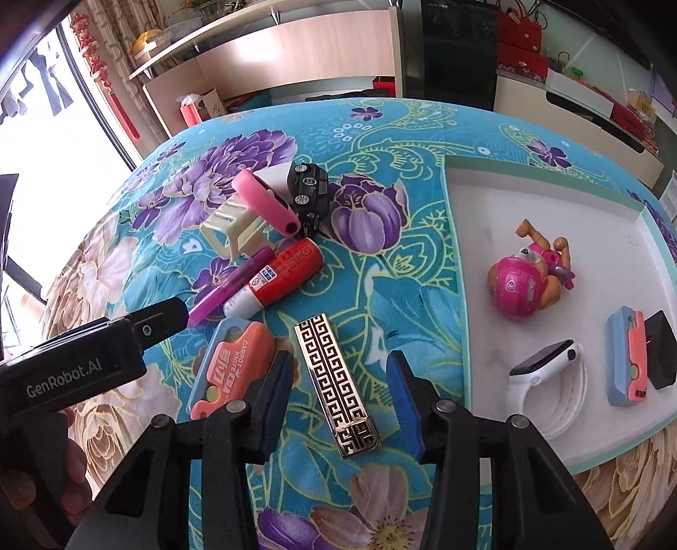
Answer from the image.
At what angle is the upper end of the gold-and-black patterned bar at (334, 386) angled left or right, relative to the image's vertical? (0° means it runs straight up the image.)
left by 23 deg
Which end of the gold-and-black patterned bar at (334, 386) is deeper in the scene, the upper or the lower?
upper
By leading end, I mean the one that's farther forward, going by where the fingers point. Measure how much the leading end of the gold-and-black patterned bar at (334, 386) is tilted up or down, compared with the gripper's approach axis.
up by 40 deg
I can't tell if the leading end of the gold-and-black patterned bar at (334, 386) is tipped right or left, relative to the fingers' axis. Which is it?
left
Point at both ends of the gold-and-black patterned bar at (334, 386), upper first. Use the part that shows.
(306, 319) and (363, 452)
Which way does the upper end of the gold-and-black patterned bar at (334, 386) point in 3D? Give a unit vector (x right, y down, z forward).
(-0.38, -0.72, 0.58)
